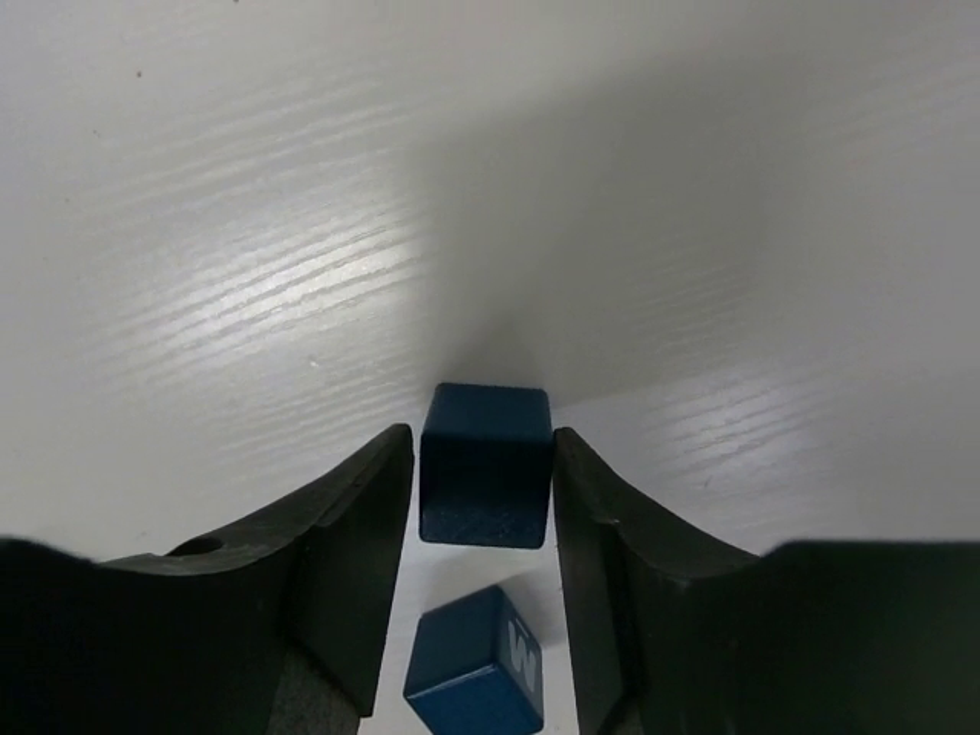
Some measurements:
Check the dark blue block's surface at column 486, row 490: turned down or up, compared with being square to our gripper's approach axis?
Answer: Up
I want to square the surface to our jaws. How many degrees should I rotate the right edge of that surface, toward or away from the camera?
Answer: Turn it 1° toward the camera
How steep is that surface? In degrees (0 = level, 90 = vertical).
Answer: 2°
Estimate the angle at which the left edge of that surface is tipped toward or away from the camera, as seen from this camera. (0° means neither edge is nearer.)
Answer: 1° away from the camera
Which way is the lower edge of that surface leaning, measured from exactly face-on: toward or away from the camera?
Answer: Away from the camera
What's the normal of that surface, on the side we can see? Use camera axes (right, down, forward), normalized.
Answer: (-0.01, 0.34, -0.94)
